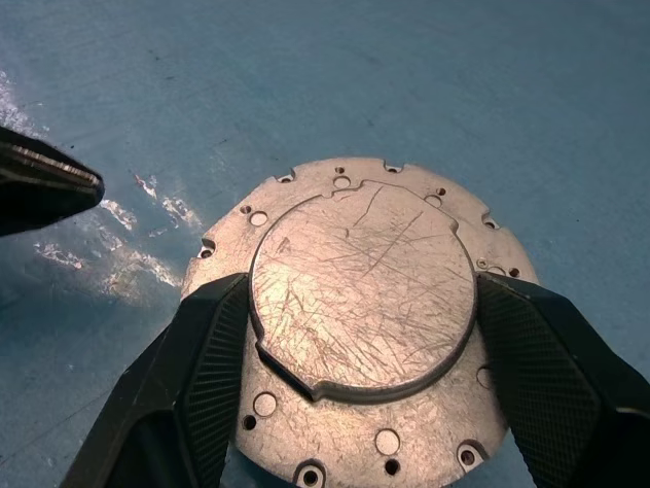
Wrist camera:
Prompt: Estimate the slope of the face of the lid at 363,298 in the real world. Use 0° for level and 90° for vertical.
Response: 7°

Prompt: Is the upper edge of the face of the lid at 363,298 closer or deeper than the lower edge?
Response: deeper

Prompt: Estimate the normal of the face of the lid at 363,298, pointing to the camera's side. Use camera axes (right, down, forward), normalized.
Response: [0.01, -0.56, -0.83]

